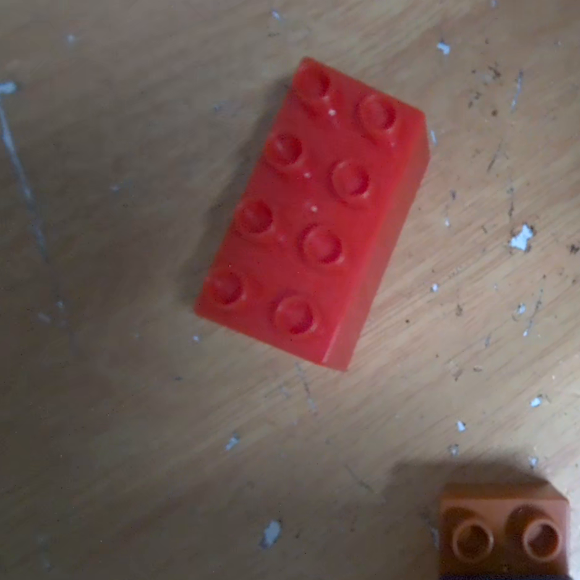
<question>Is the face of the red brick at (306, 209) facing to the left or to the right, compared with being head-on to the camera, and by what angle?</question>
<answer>left by 18°</answer>
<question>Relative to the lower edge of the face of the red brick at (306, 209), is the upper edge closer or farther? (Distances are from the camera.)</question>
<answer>farther</answer>
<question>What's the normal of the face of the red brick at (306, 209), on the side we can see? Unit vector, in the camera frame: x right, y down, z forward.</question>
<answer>(-0.33, -0.23, -0.91)</answer>
